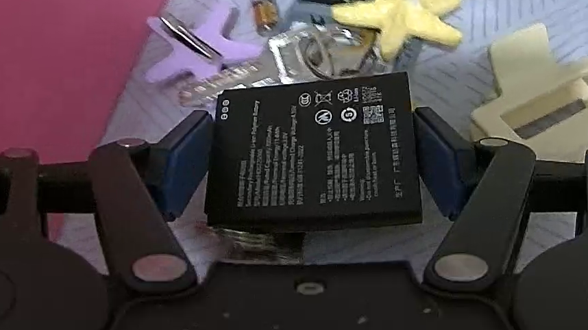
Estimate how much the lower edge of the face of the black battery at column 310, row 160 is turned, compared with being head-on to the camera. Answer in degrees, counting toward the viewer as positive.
24
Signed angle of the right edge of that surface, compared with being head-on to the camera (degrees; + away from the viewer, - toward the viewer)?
-11
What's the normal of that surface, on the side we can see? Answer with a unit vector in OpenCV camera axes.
(-0.20, -0.40, -0.90)
